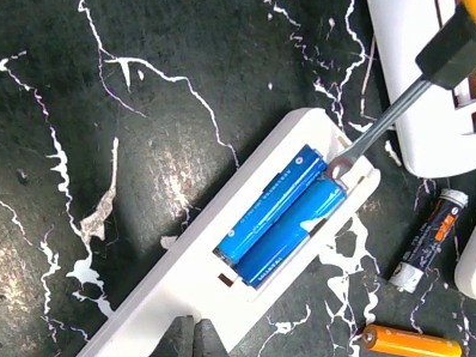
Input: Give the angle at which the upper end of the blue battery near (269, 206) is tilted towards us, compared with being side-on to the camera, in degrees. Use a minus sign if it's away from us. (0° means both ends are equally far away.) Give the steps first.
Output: Ends: upper (317, 152); lower (224, 257)
Axis, lower to upper (right, down, forward): x=0.66, y=-0.75, z=0.06
Result: -4
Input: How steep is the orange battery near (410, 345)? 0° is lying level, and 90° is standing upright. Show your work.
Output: Ends: left (362, 335); right (461, 355)
Axis, right to left (right, down, forward): x=-0.92, y=-0.26, z=-0.31
Up: x=0.29, y=0.07, z=-0.95
Result: 0°
